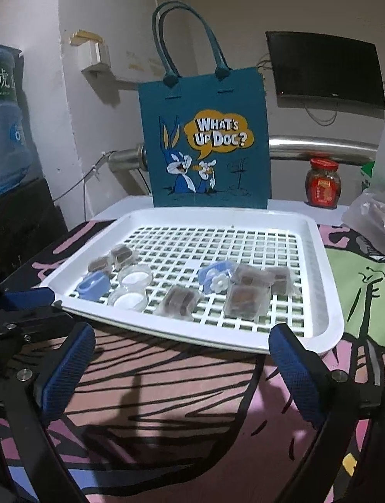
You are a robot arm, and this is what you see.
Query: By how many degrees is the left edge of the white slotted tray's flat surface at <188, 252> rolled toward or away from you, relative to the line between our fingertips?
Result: Away from me by 7°
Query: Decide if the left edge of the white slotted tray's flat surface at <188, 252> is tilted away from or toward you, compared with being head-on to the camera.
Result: Away from me
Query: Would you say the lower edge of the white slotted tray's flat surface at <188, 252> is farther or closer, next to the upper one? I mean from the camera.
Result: Closer
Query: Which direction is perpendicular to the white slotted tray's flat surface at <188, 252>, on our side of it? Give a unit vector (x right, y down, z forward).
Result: (-0.09, -0.86, -0.49)
